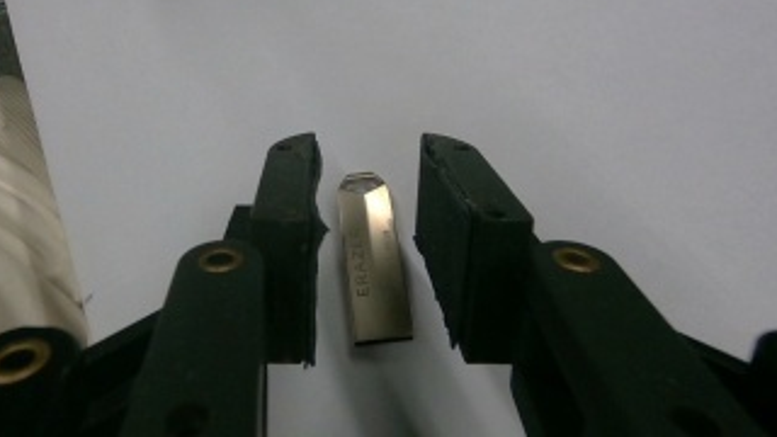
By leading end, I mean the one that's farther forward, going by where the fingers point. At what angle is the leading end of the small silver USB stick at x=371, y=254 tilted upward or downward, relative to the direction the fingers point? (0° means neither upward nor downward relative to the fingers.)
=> Upward by 40°
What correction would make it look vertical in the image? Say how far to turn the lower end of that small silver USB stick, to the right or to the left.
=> Turn it to the left by 8°
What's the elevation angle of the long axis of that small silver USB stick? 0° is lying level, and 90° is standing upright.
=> 2°
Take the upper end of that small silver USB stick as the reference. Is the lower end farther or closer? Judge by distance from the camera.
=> Closer
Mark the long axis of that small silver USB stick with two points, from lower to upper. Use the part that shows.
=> x=383, y=341 and x=359, y=172
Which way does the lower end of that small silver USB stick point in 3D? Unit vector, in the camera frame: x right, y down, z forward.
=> (0.15, 0.91, -0.39)
